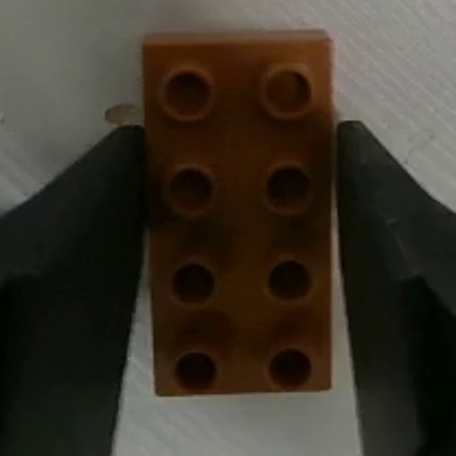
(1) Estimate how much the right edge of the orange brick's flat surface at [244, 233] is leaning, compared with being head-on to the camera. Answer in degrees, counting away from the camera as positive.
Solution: 1
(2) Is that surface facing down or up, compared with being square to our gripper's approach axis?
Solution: up
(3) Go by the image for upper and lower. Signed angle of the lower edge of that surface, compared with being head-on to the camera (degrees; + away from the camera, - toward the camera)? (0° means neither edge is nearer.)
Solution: 19
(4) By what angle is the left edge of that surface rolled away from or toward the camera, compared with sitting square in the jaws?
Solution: toward the camera by 3 degrees
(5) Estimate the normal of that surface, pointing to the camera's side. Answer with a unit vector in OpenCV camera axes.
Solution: x=-0.01, y=0.32, z=-0.95
